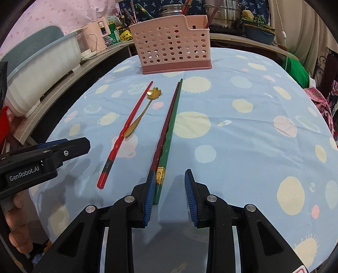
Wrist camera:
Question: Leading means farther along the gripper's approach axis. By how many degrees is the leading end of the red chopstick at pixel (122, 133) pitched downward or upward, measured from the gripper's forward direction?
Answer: Upward by 39°

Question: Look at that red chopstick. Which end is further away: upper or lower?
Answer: The upper end

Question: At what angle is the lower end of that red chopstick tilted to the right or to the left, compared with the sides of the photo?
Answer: To the left by 26°

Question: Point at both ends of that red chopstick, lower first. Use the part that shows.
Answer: (99, 188) and (152, 81)

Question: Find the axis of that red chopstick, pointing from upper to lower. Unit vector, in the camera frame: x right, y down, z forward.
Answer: [-0.19, 0.77, -0.62]

